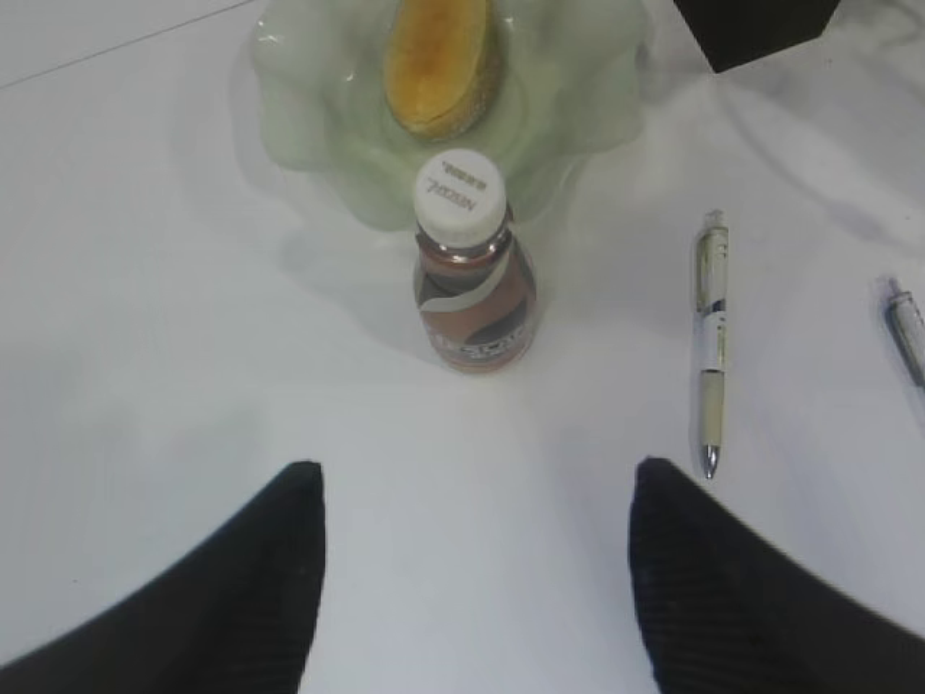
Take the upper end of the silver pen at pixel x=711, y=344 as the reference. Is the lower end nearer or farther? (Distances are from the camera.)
nearer
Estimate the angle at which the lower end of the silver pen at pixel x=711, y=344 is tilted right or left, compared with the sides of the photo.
0°
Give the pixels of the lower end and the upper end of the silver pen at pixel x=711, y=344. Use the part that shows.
x=711, y=478 and x=713, y=211
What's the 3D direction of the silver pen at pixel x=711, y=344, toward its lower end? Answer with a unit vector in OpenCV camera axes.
(-0.12, 0.95, -0.29)
